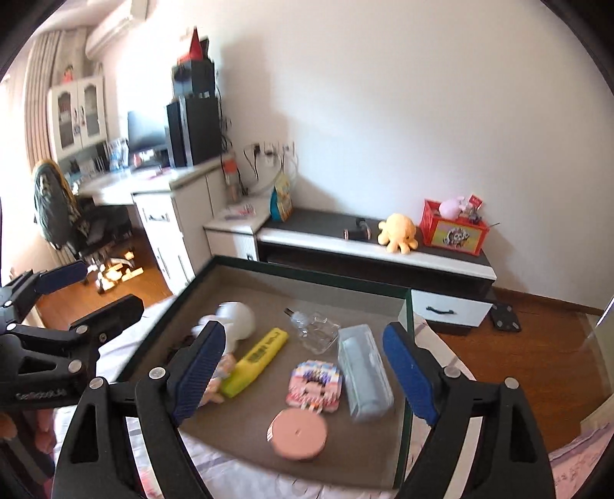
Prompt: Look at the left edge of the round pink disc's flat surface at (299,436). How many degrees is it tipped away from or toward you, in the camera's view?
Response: 2 degrees away from me.

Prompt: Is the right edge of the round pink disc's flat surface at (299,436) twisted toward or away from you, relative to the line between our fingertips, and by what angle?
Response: 1 degree toward me.

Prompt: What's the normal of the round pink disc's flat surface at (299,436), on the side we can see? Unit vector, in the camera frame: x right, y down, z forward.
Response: x=-0.01, y=-0.80, z=-0.61

